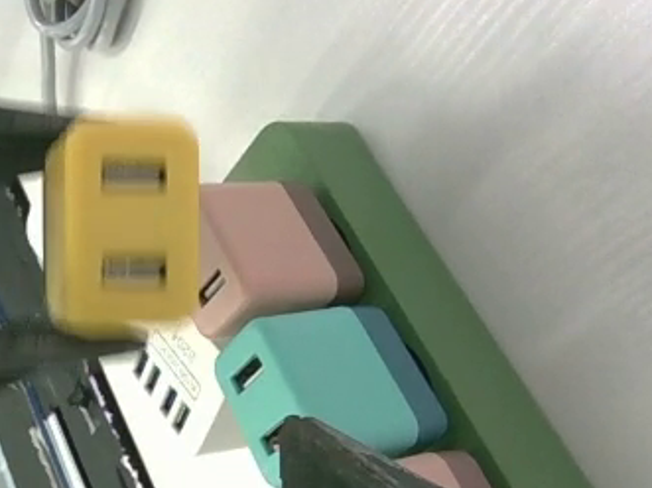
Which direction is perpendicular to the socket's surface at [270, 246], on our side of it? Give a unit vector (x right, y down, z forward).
(0.54, -0.61, -0.59)
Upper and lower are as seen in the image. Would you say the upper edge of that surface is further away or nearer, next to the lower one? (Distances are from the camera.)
further away
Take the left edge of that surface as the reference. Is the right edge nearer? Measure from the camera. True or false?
false
